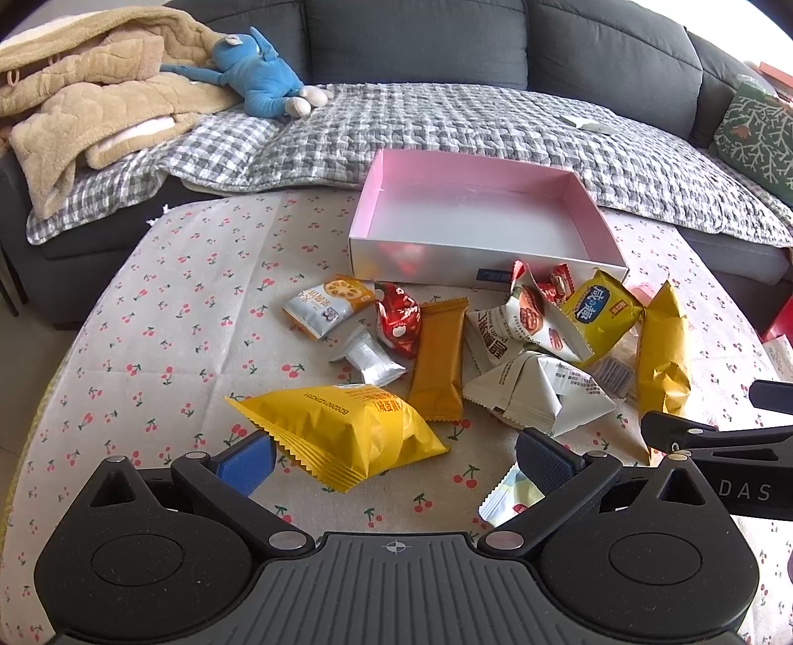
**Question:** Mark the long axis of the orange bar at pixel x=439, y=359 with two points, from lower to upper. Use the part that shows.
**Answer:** x=433, y=422 and x=444, y=296

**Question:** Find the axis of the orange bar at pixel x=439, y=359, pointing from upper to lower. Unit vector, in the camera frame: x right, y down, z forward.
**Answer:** x=-0.14, y=0.74, z=-0.66

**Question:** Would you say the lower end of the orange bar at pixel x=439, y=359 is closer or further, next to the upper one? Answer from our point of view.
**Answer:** closer

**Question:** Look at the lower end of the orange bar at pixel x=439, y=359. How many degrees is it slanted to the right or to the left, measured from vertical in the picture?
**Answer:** to the left by 5 degrees

